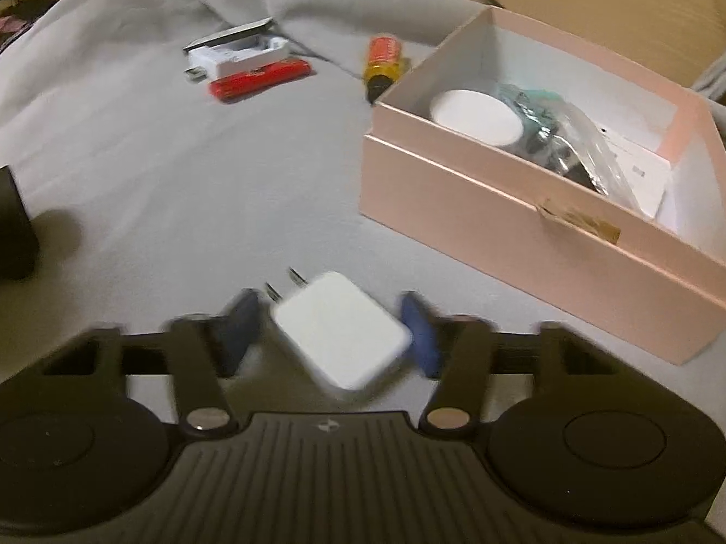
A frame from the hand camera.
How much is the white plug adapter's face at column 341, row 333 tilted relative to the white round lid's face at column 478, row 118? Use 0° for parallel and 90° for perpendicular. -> 5 degrees
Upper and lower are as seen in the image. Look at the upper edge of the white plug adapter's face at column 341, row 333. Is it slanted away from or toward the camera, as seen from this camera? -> away from the camera
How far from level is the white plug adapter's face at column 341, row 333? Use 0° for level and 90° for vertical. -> 5 degrees
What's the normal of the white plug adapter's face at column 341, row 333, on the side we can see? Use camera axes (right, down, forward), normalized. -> x=0.02, y=-0.58, z=-0.81
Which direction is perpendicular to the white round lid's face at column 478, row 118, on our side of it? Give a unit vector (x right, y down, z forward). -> x=0.08, y=-0.52, z=-0.85
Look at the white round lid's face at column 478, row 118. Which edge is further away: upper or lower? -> the upper edge
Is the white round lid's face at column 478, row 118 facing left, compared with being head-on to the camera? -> nope
